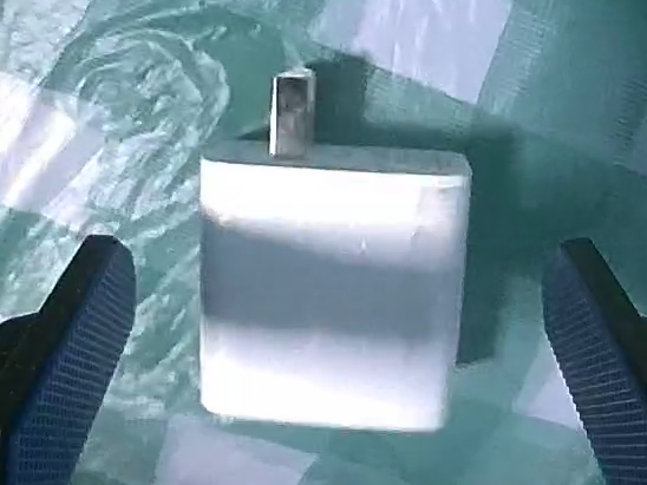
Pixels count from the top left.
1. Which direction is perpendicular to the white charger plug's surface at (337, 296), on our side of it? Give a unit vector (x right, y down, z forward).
[-0.09, 0.29, -0.95]
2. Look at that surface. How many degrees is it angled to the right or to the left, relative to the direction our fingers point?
Left by 4°
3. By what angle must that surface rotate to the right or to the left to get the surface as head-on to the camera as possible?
Turn it right by 5°
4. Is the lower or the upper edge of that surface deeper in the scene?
Lower
